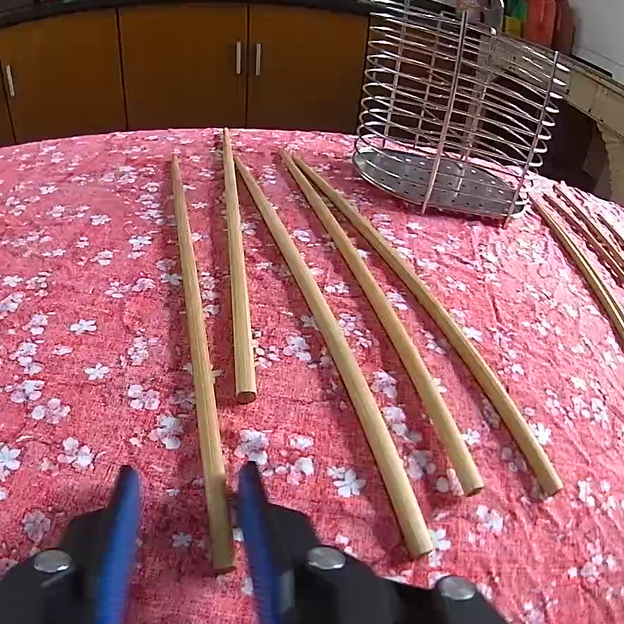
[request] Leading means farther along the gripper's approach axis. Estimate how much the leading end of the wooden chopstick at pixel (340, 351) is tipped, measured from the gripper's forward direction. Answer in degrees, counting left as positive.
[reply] 9
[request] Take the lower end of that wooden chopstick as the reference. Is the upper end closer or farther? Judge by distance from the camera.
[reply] Farther
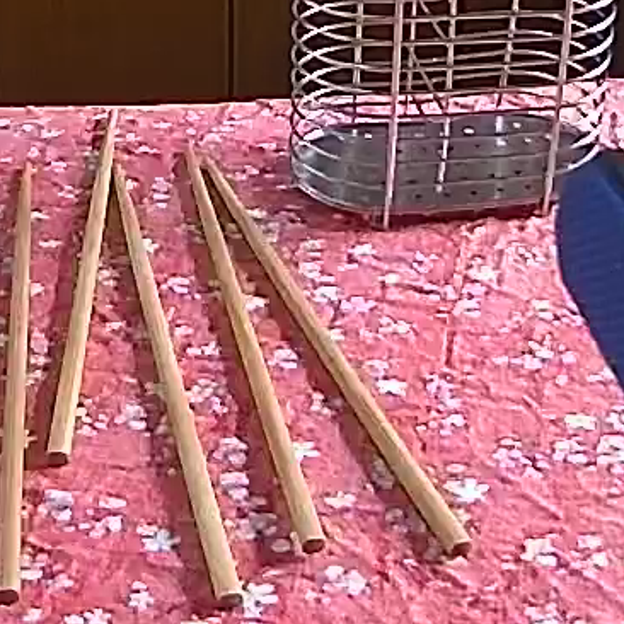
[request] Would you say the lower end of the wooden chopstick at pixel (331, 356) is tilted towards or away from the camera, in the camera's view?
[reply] Towards
